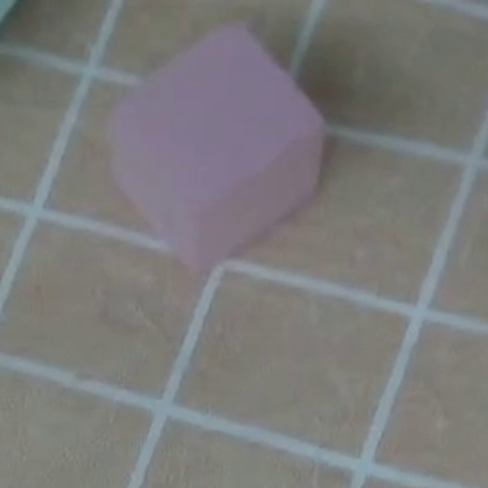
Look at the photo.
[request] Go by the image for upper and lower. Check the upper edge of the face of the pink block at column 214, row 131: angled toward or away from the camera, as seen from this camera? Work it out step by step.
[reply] Normal (right, down, forward): x=0.03, y=-0.43, z=-0.90
Result: away
